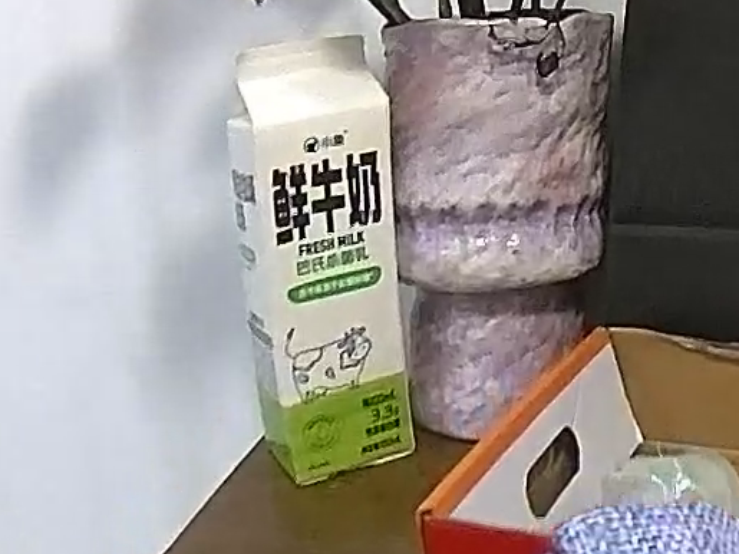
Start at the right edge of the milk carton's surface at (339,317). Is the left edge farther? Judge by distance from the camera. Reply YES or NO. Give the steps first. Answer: Normal (right, down, forward): (0.31, 0.19, -0.93)
Result: NO
